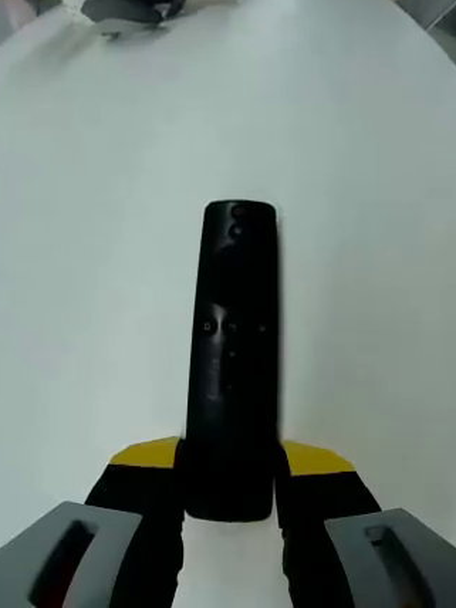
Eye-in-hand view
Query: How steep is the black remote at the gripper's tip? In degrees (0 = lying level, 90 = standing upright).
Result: 0 degrees.
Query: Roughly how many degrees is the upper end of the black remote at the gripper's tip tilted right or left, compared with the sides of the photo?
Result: 3 degrees right.
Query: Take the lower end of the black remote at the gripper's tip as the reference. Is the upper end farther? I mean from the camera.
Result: Yes.
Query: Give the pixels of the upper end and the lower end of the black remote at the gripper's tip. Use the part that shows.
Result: (243, 200) and (227, 521)
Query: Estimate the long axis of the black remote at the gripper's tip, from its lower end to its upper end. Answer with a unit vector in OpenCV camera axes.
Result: (0.06, -0.95, 0.30)
